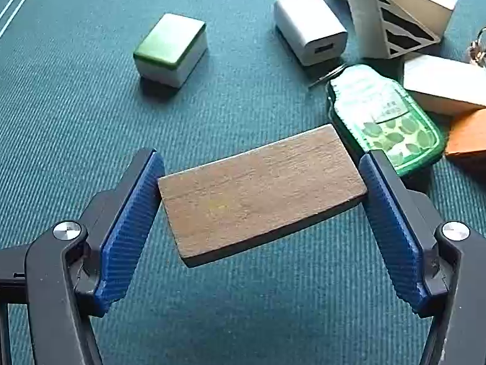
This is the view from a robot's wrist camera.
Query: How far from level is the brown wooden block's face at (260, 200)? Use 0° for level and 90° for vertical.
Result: 2°
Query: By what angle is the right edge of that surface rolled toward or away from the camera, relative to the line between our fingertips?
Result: toward by 2°
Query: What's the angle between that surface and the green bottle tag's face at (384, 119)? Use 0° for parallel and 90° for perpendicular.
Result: 3°
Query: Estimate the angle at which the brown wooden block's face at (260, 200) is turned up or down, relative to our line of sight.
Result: up by 25°
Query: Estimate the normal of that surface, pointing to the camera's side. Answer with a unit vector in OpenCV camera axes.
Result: x=-0.05, y=-0.47, z=-0.88
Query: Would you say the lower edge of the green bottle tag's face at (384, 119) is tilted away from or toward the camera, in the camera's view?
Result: toward
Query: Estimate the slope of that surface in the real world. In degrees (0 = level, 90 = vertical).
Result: 1°
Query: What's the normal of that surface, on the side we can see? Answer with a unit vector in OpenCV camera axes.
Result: x=-0.03, y=-0.43, z=-0.90
